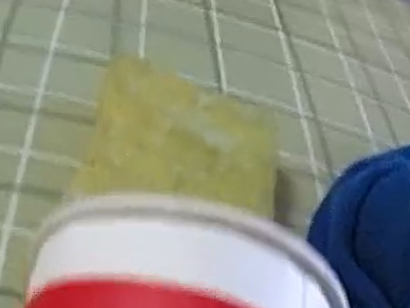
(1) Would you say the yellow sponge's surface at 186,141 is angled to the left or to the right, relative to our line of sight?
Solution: right
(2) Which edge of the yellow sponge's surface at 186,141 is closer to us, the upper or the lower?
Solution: lower
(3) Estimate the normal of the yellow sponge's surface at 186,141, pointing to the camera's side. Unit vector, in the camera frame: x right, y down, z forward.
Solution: (0.35, -0.71, -0.61)
